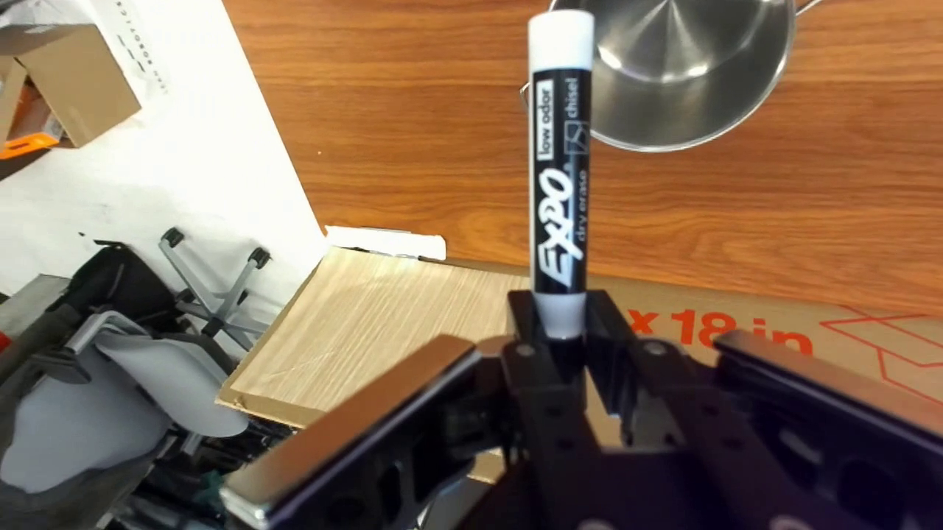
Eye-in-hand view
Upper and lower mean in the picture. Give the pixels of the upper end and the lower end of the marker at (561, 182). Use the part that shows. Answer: (561, 10) and (560, 339)
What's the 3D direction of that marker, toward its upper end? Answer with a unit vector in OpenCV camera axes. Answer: (-0.03, -0.98, -0.22)
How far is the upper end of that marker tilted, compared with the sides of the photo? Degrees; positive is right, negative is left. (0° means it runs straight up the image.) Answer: 0
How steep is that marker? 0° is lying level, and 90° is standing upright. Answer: 29 deg
